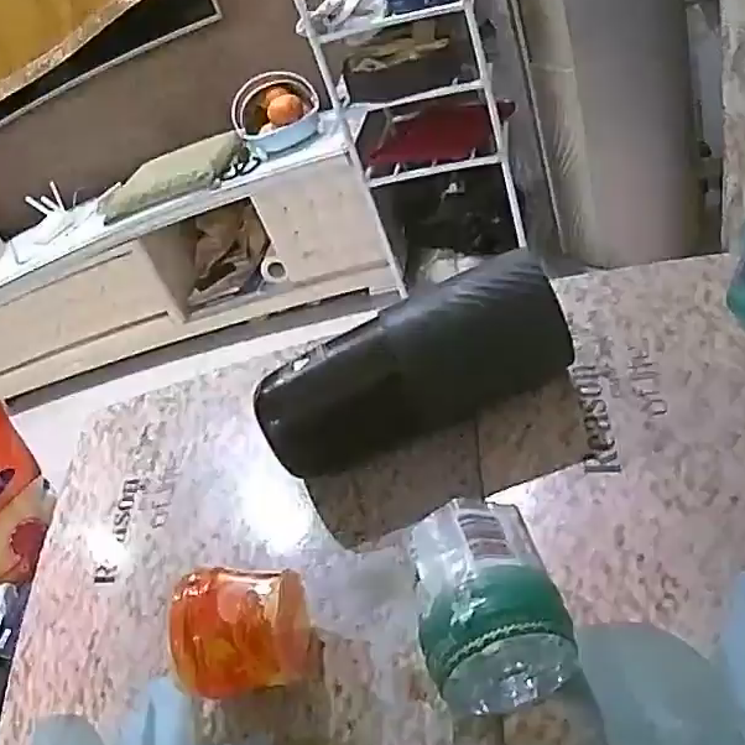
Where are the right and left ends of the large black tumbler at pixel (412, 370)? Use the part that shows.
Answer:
(558, 300) and (271, 447)
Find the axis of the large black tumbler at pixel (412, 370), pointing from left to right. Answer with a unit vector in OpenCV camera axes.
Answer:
[0.88, -0.46, -0.09]
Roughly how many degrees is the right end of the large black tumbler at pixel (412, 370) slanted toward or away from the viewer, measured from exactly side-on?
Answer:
2 degrees toward.
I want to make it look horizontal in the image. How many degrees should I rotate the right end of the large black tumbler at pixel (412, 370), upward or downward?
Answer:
Turn it 27 degrees down.
